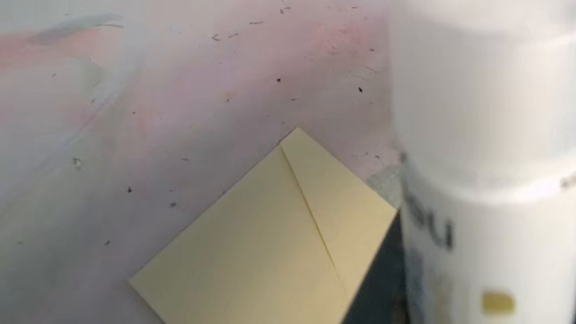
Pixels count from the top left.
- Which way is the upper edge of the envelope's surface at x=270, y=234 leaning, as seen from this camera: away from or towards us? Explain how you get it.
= Normal (right, down, forward): x=-0.04, y=-0.51, z=-0.86
Result: away
